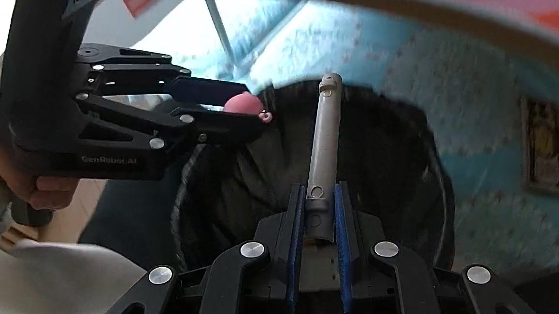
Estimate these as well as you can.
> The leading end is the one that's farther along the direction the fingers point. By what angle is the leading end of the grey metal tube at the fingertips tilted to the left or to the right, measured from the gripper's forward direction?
6° right
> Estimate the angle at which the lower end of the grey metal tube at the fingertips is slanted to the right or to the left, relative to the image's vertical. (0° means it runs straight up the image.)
6° left
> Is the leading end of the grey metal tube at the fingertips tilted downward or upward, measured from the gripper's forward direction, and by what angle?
34° up
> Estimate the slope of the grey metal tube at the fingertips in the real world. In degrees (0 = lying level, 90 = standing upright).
8°
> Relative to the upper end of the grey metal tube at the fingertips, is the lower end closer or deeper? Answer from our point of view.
Closer
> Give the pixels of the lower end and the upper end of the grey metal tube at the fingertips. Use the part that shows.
(x=315, y=240) and (x=333, y=73)
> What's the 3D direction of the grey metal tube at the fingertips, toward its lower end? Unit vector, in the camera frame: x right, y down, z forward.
[-0.18, 0.82, -0.54]
